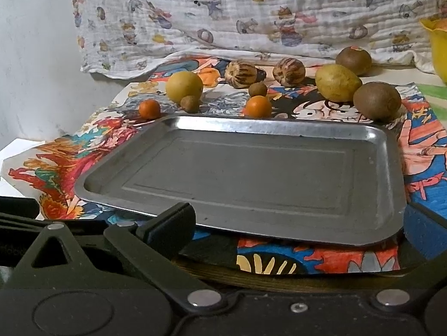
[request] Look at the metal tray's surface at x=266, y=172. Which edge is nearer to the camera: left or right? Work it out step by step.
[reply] Normal (right, down, forward): (-0.16, -0.84, -0.51)
Result: The right edge
